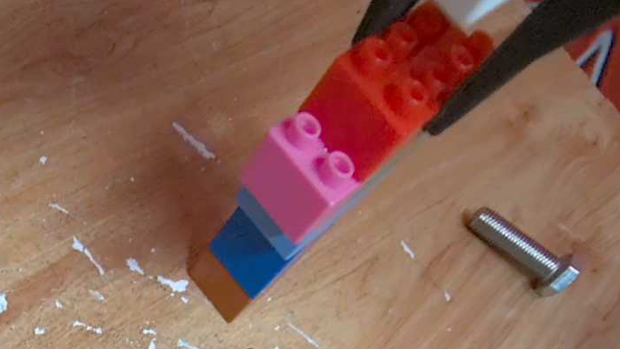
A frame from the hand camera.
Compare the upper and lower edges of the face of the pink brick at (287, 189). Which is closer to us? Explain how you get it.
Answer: Normal (right, down, forward): x=-0.44, y=0.33, z=-0.84
Result: Upper
